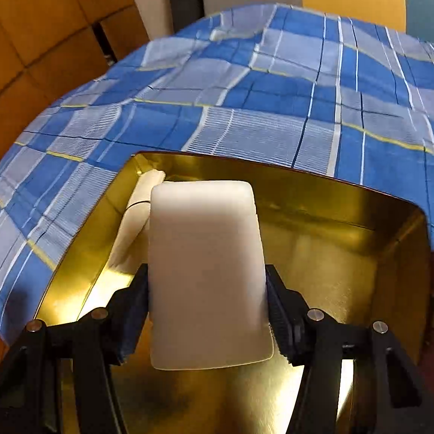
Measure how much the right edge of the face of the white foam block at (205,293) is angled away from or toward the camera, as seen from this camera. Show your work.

Normal (right, down, forward): [0.06, -0.34, -0.94]
Result: Away from the camera by 1 deg.

